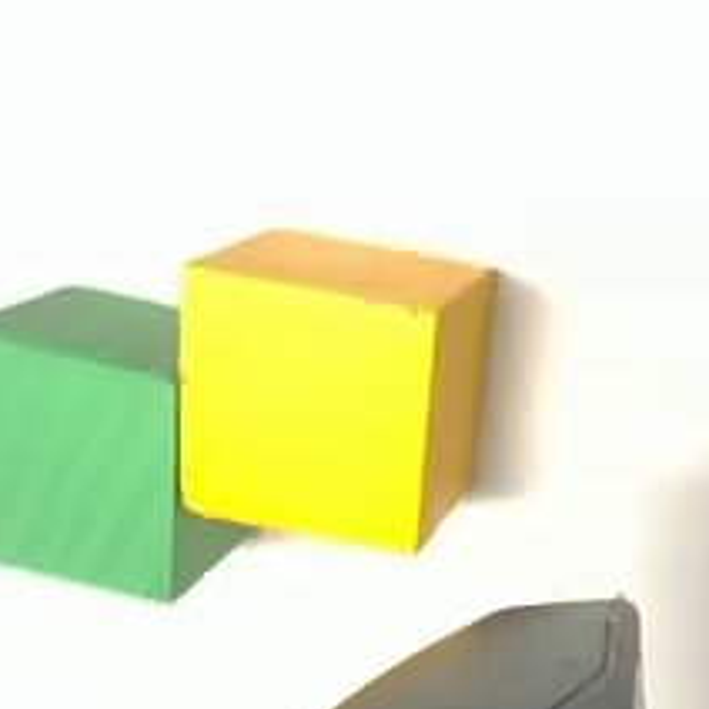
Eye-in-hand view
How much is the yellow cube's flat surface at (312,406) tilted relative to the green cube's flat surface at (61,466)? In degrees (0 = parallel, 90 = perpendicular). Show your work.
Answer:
Normal (right, down, forward): x=-0.31, y=0.22, z=-0.92
Other normal: x=-0.34, y=0.22, z=-0.92
Result: 1 degree
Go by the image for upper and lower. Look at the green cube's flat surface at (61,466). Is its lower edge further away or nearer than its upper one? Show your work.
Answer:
Normal (right, down, forward): x=-0.34, y=0.22, z=-0.92
Result: Further away
